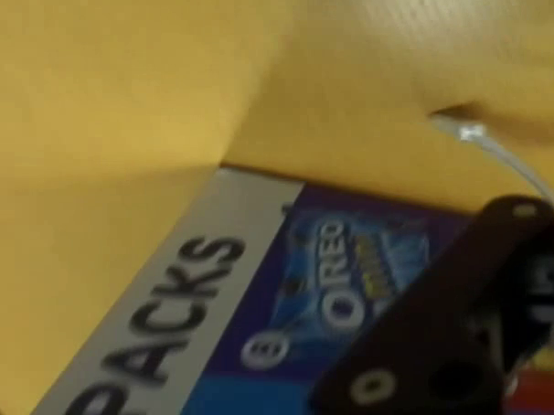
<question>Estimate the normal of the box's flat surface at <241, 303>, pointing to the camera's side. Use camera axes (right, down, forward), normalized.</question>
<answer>x=0.05, y=-0.81, z=-0.58</answer>
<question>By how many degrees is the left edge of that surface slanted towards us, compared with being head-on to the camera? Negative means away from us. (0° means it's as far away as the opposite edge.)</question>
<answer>1</answer>
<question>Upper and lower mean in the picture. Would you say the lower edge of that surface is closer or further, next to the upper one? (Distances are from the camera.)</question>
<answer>closer</answer>
